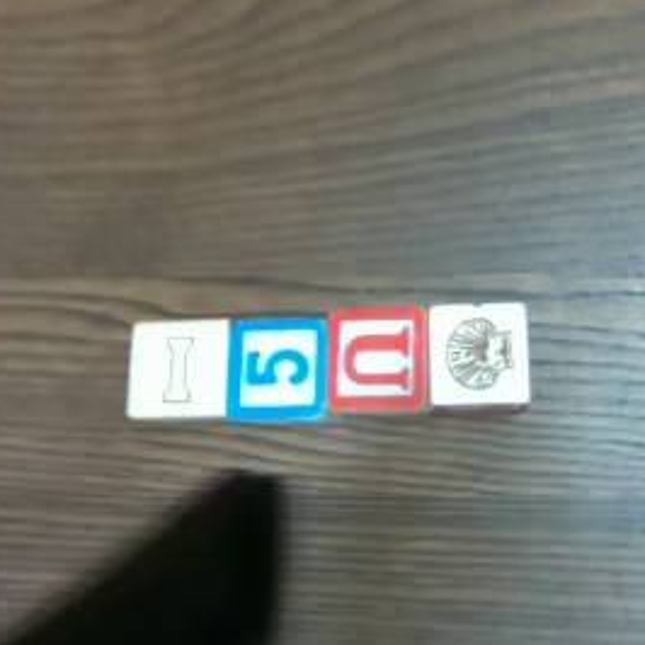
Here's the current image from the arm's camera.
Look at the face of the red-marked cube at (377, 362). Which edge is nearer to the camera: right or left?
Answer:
right
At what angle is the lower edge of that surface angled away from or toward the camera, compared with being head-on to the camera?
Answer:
7° toward
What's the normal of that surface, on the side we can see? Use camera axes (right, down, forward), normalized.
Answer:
x=-0.24, y=-0.16, z=-0.96
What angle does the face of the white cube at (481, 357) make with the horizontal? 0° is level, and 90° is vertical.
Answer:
2°
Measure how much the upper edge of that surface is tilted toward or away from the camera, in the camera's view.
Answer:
5° away
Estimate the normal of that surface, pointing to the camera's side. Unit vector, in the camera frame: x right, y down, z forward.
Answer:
x=-0.23, y=-0.13, z=-0.96
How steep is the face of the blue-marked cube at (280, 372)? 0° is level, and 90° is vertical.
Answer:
1°
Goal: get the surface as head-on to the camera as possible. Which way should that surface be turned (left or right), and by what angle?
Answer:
turn it 17° right
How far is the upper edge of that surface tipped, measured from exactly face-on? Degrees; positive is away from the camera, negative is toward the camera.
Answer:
6
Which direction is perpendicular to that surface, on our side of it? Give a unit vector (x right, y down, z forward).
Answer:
x=-0.24, y=-0.16, z=-0.96
